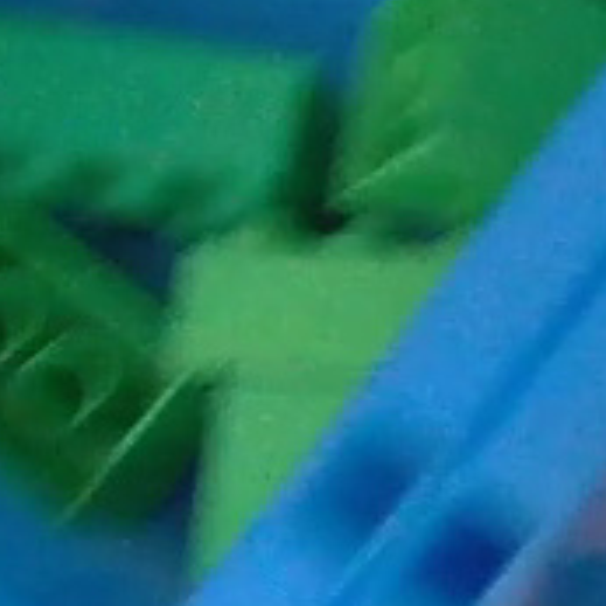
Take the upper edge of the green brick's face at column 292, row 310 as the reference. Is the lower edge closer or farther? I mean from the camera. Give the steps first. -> Normal (right, down, forward): [-0.45, -0.21, -0.87]
Result: Closer.
